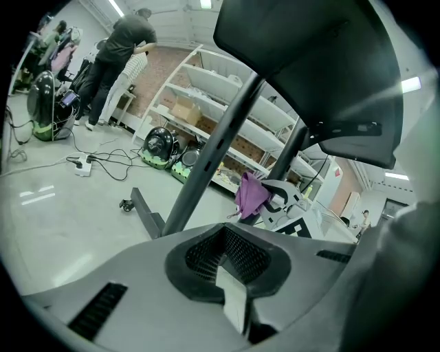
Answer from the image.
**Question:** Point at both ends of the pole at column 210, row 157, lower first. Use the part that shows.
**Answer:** column 169, row 238 and column 260, row 76

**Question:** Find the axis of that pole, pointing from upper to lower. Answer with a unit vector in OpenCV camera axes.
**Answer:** x=-0.49, y=0.86, z=0.13

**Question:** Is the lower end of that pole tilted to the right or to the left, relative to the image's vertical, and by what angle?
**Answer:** 29° left

